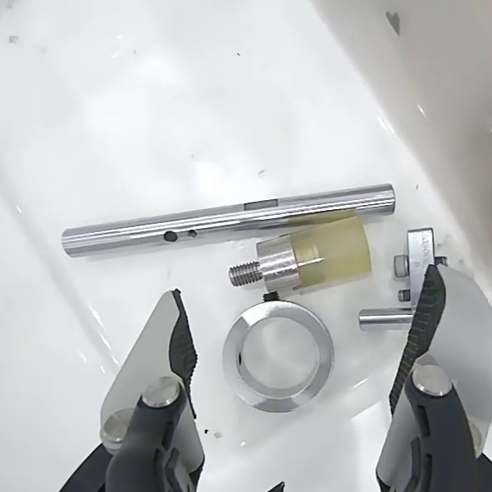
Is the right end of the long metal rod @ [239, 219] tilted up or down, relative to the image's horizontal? Up
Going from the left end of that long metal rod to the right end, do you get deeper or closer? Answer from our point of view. Closer
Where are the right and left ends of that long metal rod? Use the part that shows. [394, 196] and [62, 246]
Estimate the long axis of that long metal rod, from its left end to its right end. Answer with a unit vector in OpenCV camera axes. (0.96, -0.15, -0.22)
